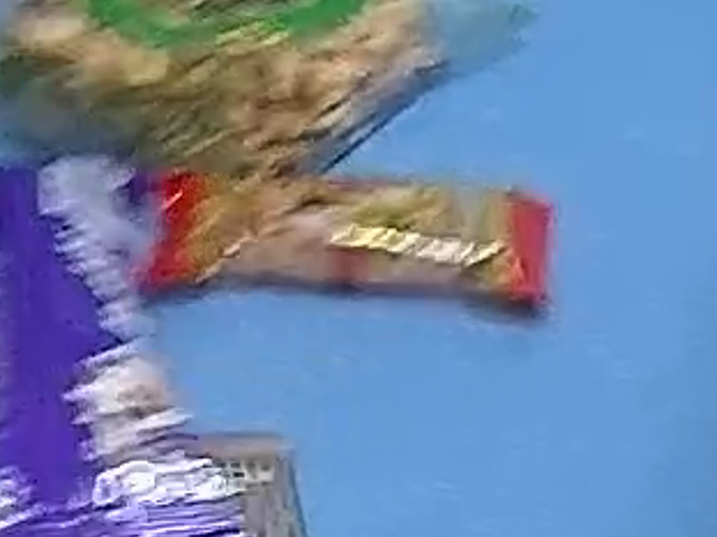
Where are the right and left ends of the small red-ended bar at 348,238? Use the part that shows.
550,248 and 146,231
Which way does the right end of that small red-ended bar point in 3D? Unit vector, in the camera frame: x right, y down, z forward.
[1.00, 0.04, 0.08]
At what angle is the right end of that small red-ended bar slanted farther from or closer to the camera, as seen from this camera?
4 deg farther from the camera
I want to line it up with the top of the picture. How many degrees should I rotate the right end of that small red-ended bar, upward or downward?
turn it 2 deg upward
